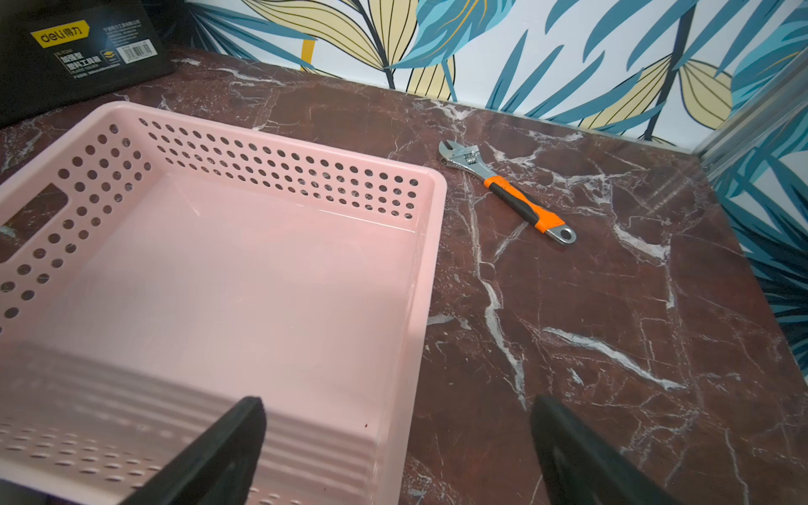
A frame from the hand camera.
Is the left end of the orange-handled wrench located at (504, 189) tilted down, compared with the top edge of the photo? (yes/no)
no
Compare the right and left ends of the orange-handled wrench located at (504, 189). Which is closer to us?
right
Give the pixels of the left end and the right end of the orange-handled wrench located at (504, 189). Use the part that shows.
(442, 139) and (572, 244)
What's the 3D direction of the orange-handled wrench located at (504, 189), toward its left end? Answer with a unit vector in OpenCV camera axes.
x=-0.65, y=-0.67, z=0.36
